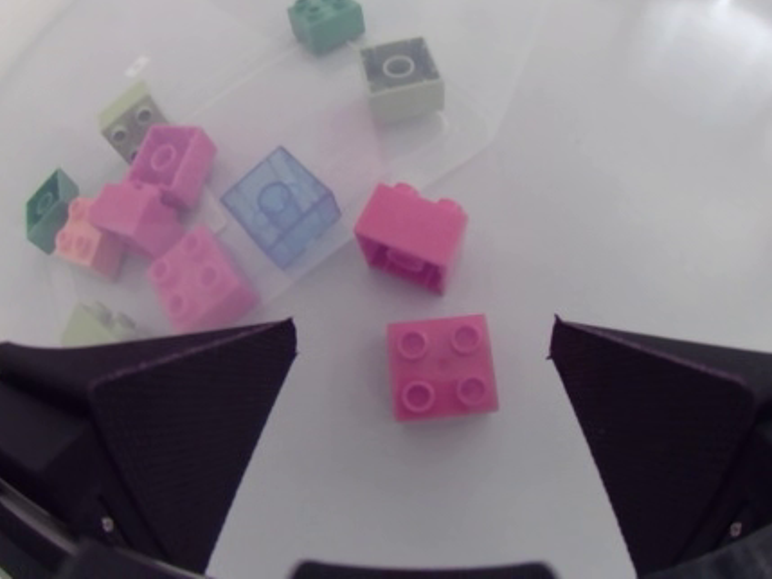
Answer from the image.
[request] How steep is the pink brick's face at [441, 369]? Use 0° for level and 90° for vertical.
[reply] 3 degrees.
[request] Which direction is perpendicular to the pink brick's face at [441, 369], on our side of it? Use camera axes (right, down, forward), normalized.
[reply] [-0.07, -0.25, -0.97]
